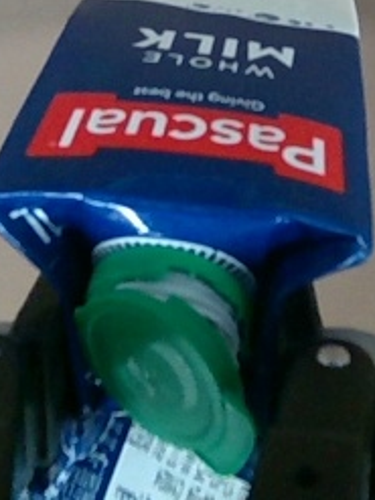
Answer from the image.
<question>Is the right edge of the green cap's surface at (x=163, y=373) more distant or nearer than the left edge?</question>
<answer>nearer</answer>
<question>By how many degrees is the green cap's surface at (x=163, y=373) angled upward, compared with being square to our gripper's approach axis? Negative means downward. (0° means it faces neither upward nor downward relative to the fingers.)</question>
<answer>-15</answer>
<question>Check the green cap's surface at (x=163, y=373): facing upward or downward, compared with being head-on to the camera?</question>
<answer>downward</answer>
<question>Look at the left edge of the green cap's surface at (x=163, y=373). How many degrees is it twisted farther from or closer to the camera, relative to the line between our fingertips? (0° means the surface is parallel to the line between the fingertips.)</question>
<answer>22° farther from the camera</answer>
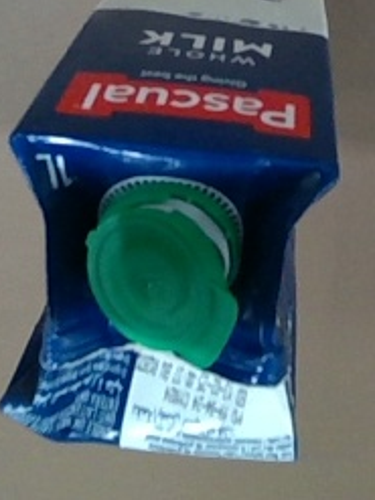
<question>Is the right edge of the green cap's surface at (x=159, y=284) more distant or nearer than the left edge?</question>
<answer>nearer</answer>
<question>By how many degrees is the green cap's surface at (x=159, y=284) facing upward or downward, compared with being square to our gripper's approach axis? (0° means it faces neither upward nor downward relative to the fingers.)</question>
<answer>7° downward</answer>
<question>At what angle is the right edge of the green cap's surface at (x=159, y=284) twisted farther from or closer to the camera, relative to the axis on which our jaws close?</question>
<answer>7° closer to the camera</answer>
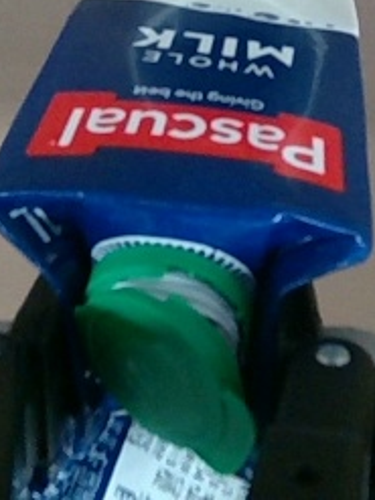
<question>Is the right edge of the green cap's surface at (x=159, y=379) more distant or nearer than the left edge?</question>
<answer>nearer</answer>
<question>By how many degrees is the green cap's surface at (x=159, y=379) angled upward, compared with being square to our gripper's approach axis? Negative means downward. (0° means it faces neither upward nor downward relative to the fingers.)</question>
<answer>-20</answer>
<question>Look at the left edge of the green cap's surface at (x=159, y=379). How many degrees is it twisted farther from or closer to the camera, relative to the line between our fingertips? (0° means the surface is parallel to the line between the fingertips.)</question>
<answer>27° farther from the camera</answer>
